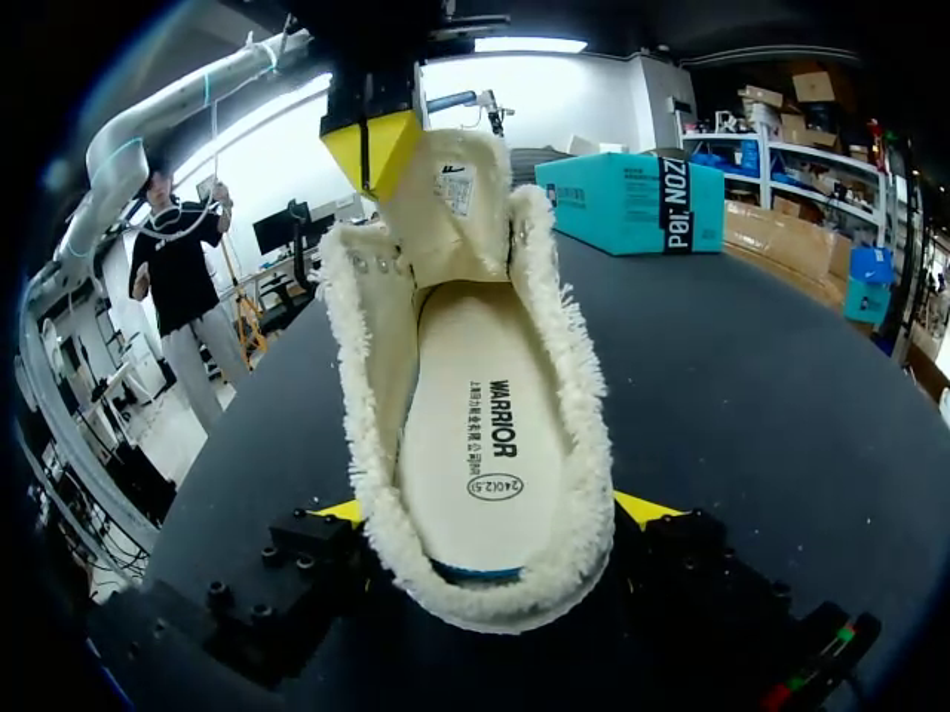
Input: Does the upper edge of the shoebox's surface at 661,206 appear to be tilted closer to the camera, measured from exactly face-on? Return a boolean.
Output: true
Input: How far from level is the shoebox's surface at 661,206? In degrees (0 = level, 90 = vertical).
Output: 89 deg
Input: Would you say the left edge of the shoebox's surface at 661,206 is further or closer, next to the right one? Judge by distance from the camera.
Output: closer
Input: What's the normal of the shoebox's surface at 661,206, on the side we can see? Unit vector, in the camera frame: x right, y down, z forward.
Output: [0.11, 0.52, -0.85]
